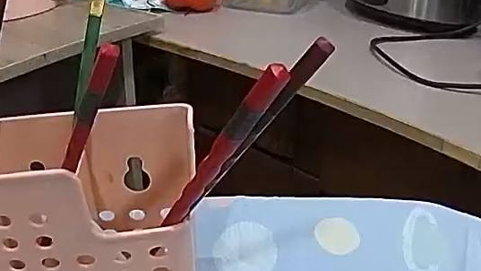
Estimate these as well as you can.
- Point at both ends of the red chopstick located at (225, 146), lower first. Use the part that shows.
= (168, 228) and (284, 65)
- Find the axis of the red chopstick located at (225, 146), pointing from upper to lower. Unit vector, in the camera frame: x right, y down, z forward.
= x=-0.42, y=0.58, z=0.70
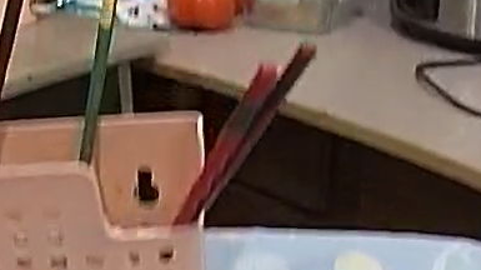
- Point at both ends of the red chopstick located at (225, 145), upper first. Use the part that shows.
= (270, 63) and (179, 227)
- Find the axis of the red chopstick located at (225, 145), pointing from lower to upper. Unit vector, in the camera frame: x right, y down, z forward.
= x=0.37, y=-0.65, z=-0.66
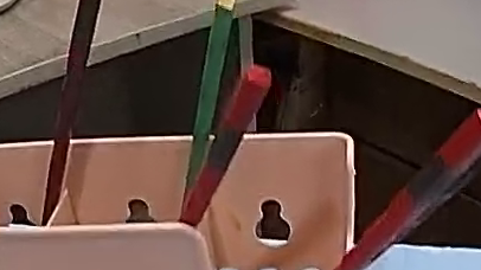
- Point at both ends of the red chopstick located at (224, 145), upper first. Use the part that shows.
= (264, 67) and (186, 224)
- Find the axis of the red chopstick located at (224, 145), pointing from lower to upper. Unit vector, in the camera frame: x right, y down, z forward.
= x=0.33, y=-0.65, z=-0.68
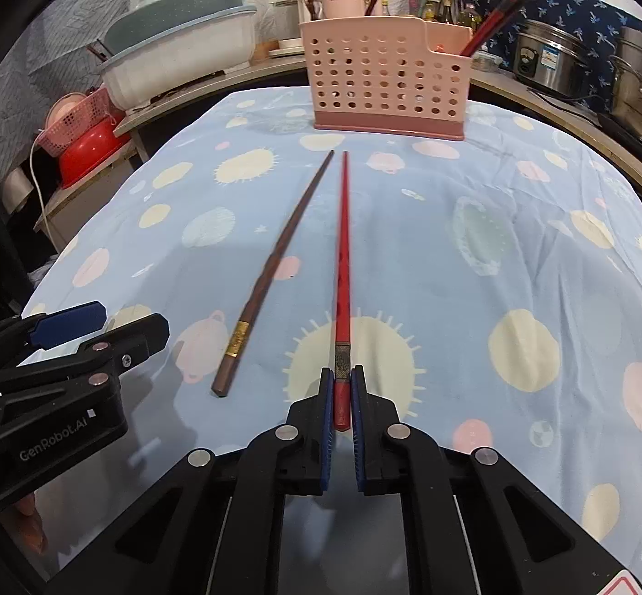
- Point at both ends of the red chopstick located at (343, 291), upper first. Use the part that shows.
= (345, 151) and (341, 431)
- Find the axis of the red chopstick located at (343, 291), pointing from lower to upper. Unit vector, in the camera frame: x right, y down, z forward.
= x=0.06, y=-0.80, z=0.60
